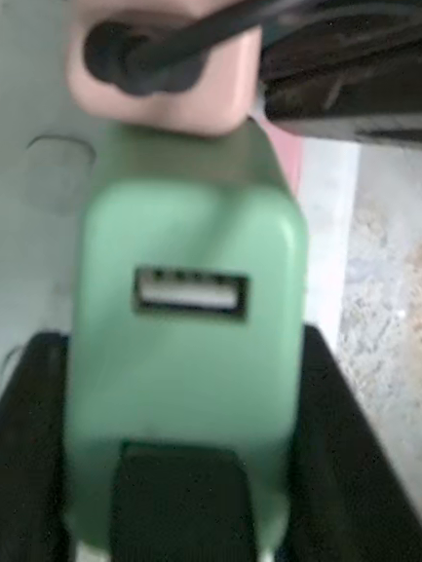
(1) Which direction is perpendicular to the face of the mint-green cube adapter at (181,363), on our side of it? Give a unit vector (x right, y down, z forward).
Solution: (0.05, 0.44, -0.90)
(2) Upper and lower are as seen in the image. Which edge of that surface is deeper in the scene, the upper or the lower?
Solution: Lower.
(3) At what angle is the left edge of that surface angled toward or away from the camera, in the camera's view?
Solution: 0°.
